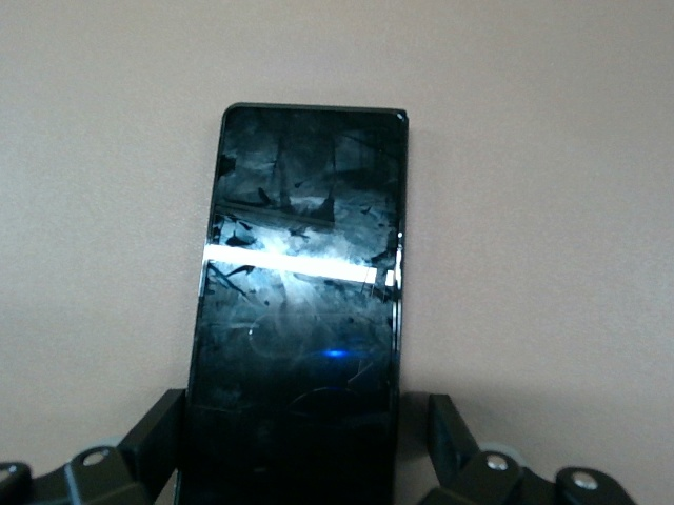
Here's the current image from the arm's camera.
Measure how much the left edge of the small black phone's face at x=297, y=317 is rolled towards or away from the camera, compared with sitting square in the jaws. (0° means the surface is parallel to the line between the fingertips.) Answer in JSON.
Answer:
{"direction": "away", "degrees": 3}
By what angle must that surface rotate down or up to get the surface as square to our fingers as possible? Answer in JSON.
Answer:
{"turn": "down", "degrees": 17}
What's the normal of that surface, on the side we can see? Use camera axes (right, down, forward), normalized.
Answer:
[-0.05, -0.18, -0.98]
